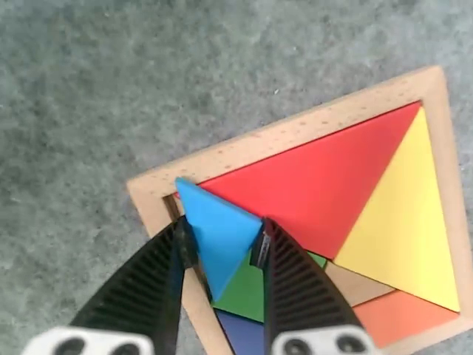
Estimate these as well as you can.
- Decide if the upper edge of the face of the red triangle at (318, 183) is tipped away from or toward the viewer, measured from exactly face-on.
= Toward the viewer.
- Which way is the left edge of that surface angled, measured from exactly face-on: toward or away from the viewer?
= Toward the viewer.
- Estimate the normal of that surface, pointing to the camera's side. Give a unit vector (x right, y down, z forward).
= [0.13, 0.22, -0.97]
